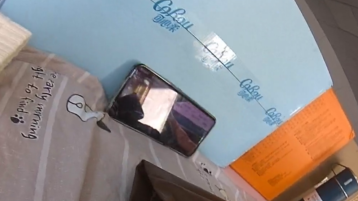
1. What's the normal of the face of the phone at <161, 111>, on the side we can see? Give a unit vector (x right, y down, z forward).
x=0.50, y=0.23, z=-0.83
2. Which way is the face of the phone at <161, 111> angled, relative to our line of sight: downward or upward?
Down.
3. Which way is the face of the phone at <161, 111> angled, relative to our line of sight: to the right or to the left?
Right.
